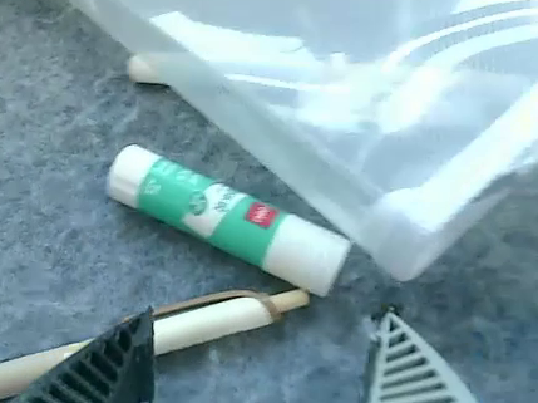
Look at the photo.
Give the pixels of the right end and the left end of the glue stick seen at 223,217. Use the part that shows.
337,274 and 113,162
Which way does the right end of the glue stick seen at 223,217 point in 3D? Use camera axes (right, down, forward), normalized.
(0.89, 0.44, -0.13)
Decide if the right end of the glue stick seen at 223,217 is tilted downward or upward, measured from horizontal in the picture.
Downward
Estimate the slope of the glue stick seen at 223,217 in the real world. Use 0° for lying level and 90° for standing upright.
4 deg
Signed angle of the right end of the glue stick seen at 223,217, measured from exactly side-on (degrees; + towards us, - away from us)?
11
